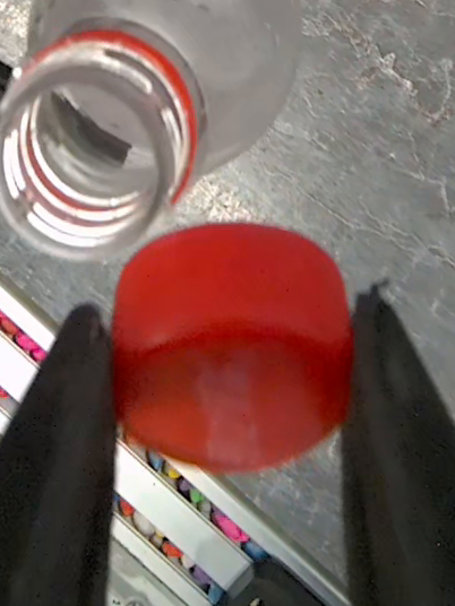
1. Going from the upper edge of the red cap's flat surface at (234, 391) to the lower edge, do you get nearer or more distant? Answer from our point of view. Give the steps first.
Normal (right, down, forward): x=0.01, y=0.69, z=-0.73
Result: More distant
